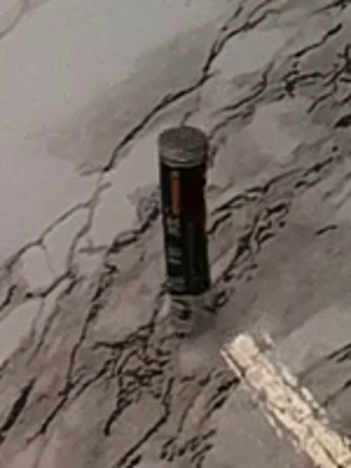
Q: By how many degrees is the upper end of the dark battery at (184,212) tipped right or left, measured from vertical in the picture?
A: 2° left
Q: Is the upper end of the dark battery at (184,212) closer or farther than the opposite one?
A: Closer
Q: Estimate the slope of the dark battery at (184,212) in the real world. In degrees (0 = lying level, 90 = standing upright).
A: 65°
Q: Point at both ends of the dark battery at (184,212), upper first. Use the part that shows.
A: (182,127) and (190,298)
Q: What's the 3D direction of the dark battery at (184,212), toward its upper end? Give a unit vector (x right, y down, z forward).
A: [-0.03, -0.76, -0.65]
